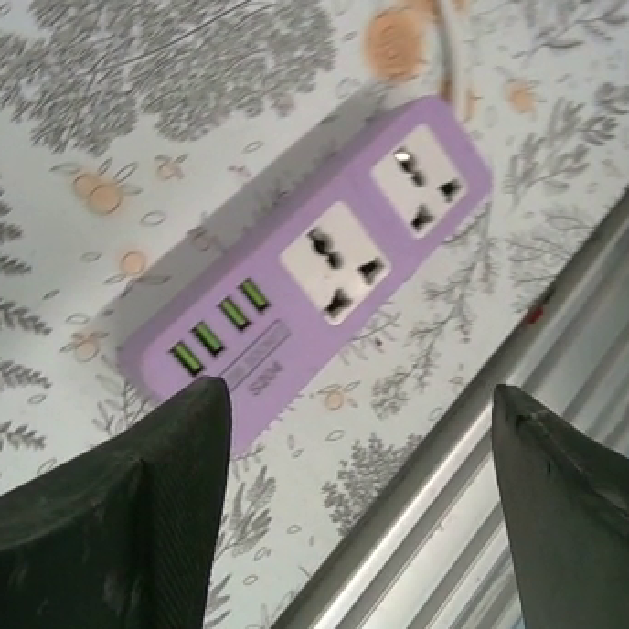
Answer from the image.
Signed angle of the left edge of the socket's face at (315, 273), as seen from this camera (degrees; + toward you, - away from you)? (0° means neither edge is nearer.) 27
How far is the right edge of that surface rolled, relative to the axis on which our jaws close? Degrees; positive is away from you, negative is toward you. 31
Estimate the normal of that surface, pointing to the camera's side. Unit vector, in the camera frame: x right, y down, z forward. x=0.45, y=0.01, z=-0.89
